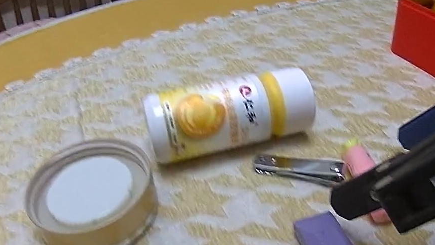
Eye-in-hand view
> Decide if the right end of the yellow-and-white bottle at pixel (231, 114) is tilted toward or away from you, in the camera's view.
away
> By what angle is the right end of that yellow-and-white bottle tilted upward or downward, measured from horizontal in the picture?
14 deg up
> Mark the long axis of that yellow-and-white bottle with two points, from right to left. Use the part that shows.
(314, 95) and (149, 136)
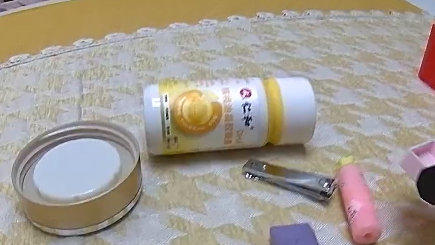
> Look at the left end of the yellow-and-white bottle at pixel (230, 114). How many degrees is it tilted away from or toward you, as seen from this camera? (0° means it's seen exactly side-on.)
11 deg toward
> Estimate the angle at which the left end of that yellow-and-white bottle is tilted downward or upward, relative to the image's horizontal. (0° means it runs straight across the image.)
4 deg down
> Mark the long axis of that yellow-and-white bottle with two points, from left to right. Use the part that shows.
(144, 121) and (316, 110)
